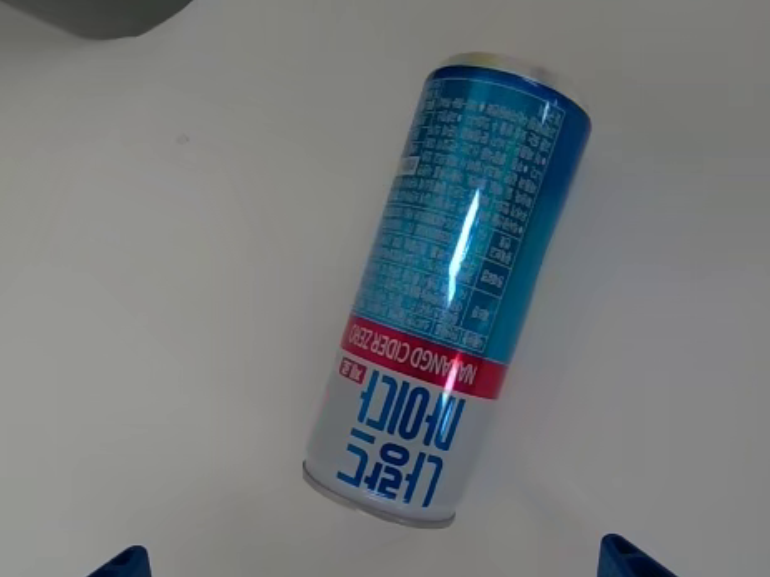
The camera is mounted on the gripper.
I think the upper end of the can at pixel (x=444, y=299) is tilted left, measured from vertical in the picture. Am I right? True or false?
False.
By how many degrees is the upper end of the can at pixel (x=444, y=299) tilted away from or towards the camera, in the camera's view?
3° away from the camera.
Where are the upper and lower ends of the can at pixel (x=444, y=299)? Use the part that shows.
(x=522, y=63) and (x=372, y=514)
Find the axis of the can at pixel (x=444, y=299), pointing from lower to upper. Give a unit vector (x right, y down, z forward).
[0.31, -0.95, 0.03]
